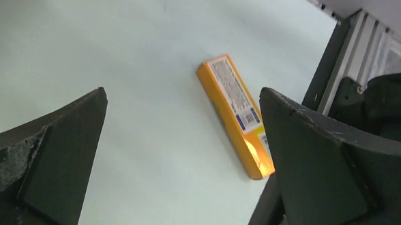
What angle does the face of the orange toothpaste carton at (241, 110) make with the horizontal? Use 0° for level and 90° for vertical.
2°
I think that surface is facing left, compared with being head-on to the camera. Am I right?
No
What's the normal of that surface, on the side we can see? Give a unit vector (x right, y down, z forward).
(0.28, -0.24, -0.93)
